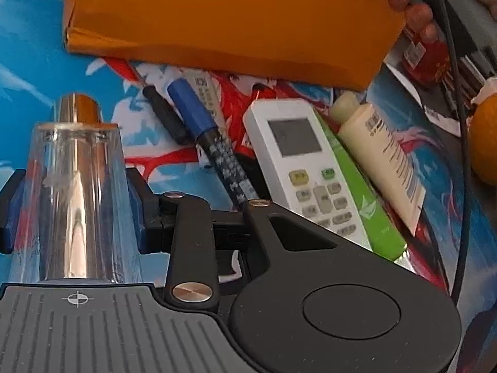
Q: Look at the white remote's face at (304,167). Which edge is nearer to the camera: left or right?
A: left
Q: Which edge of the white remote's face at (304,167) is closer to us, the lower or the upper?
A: lower
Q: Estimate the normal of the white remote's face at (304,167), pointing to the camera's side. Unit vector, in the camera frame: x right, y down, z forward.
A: (0.49, -0.45, -0.75)
